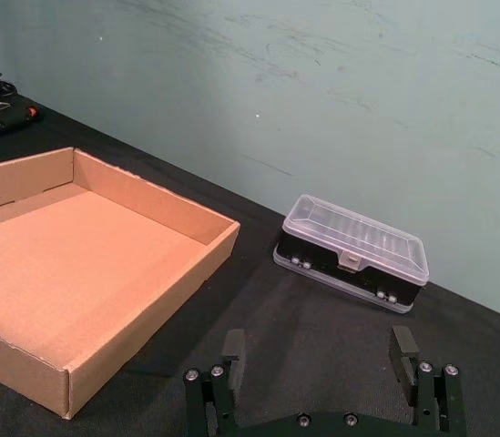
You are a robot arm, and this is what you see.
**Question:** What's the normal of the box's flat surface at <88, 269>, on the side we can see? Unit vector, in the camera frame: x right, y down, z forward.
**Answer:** (0.26, -0.84, -0.48)

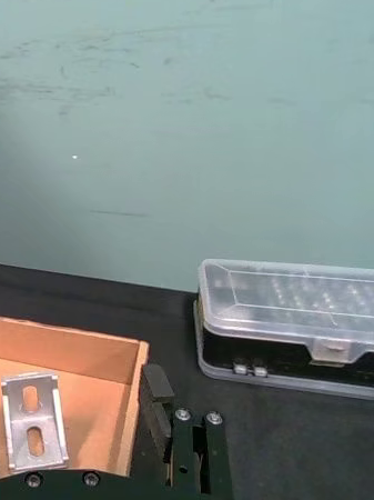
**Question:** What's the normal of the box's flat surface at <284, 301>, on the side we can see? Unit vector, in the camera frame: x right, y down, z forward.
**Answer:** (0.13, -0.85, -0.51)

